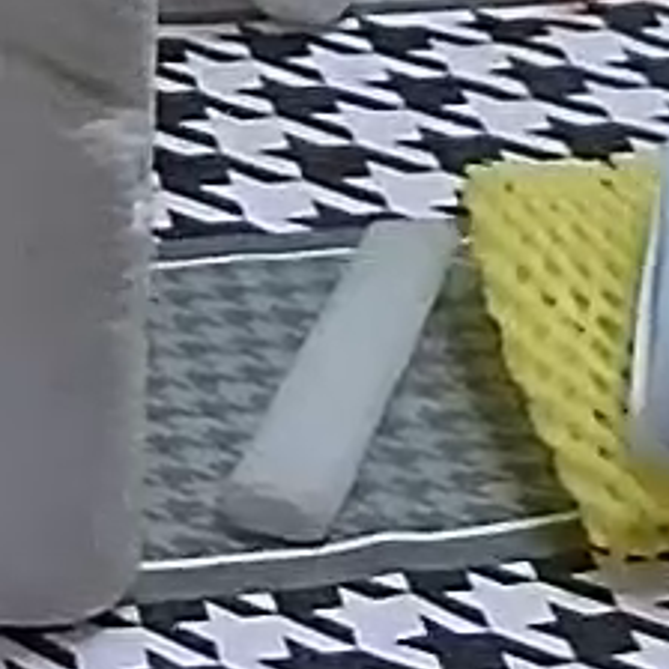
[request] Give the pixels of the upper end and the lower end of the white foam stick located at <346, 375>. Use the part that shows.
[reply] <427, 208> and <261, 540>
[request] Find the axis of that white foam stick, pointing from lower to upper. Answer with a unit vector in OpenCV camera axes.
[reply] x=0.28, y=-0.55, z=0.79
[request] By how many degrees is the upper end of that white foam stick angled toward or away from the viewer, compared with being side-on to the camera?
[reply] away from the viewer by 52 degrees
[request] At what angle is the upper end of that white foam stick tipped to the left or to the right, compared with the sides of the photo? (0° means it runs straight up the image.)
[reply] to the right by 27 degrees
